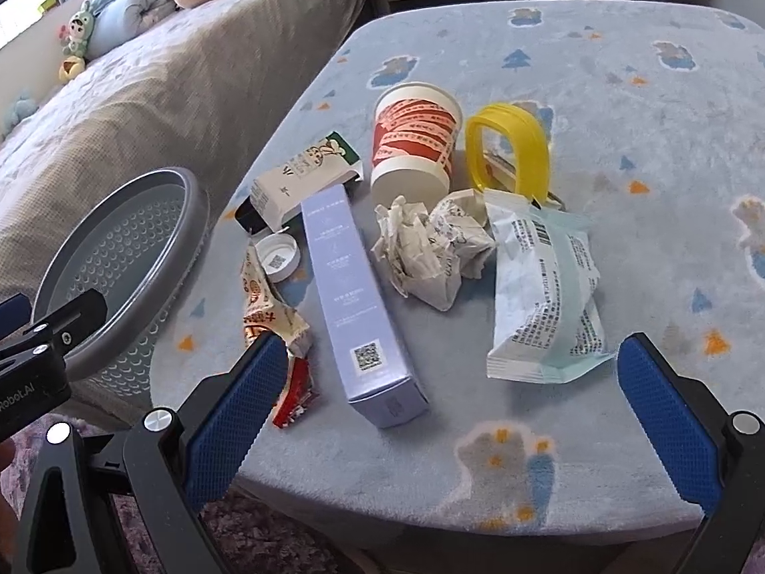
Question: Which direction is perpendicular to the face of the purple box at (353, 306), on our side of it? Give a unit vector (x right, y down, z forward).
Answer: x=-0.29, y=-0.56, z=-0.78

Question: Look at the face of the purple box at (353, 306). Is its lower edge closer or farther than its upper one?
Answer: Closer.

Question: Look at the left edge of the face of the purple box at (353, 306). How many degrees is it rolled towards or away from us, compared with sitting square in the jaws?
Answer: Away by 9°.

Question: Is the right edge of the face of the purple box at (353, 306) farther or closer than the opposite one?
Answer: Closer.

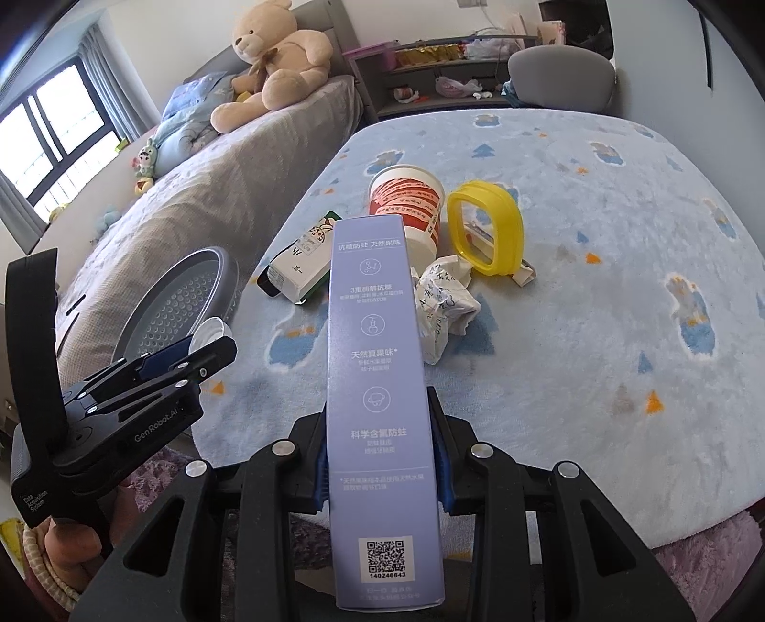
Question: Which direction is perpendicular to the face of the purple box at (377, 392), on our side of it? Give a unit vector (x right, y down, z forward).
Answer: x=-0.07, y=-0.52, z=-0.85

